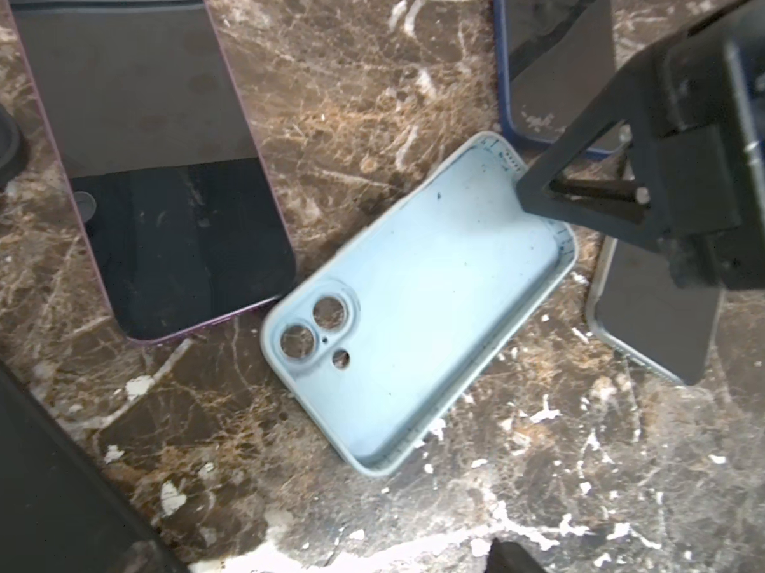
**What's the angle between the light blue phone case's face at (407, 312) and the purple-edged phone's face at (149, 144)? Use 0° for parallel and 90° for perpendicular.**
1 deg

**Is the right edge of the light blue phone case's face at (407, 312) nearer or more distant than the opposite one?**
more distant

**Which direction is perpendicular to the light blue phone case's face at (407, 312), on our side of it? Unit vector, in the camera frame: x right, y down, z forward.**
(0.37, -0.24, -0.90)

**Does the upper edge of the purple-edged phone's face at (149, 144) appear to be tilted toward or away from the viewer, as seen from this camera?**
away

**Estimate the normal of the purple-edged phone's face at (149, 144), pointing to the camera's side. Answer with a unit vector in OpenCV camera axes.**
(0.37, -0.22, -0.90)

